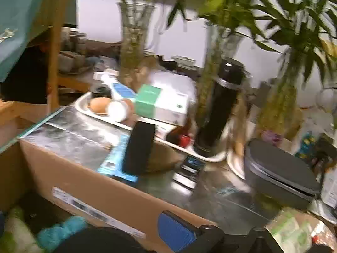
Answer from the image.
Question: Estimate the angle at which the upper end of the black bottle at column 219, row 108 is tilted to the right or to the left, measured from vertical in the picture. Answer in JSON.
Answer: {"direction": "right", "degrees": 20}

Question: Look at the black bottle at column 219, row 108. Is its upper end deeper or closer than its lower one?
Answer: closer

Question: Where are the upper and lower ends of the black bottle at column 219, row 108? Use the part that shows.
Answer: column 235, row 60 and column 200, row 155

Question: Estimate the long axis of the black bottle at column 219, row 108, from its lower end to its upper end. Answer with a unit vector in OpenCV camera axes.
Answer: x=0.25, y=-0.80, z=-0.54

